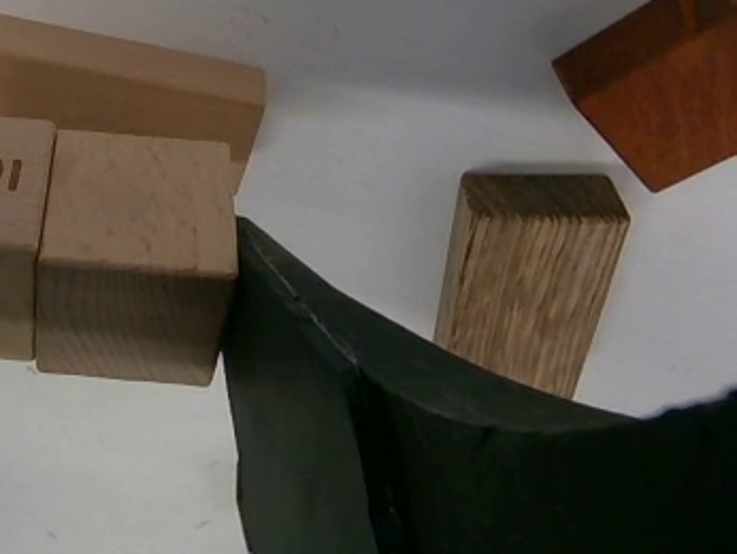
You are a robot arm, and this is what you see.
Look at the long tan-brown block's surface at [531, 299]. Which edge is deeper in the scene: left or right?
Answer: right
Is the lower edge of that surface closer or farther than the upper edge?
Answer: farther
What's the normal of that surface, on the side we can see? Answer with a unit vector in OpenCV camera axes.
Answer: (0.08, 0.70, -0.71)
